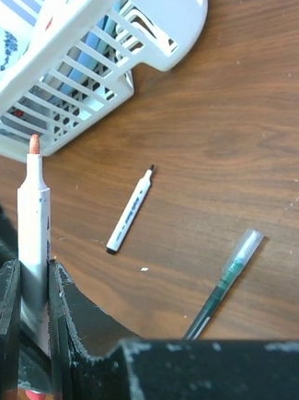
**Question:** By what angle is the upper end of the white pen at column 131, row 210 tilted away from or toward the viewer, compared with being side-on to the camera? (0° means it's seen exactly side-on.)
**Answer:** away from the viewer by 3 deg

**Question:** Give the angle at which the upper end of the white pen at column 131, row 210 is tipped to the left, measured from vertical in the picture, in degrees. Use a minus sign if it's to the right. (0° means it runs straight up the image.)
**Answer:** -26

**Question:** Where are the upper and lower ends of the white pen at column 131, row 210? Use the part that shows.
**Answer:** column 153, row 165 and column 109, row 253

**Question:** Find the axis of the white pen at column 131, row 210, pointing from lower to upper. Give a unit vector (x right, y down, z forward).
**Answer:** (0.43, -0.90, 0.09)

